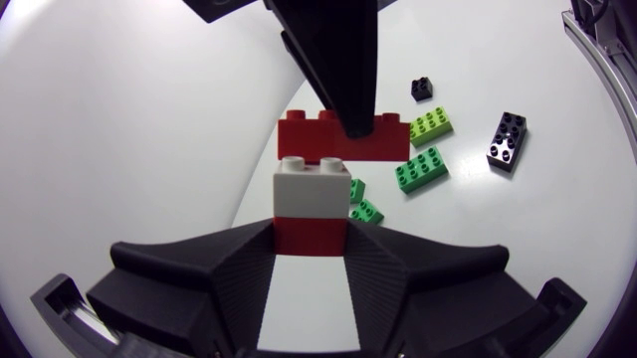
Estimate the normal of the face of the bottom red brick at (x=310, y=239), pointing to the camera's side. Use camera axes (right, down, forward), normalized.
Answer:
x=0.05, y=0.16, z=-0.99
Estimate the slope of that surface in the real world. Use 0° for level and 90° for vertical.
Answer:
64°
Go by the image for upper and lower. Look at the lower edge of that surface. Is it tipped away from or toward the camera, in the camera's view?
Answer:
away
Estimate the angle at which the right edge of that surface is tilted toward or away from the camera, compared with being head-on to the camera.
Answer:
away by 1°
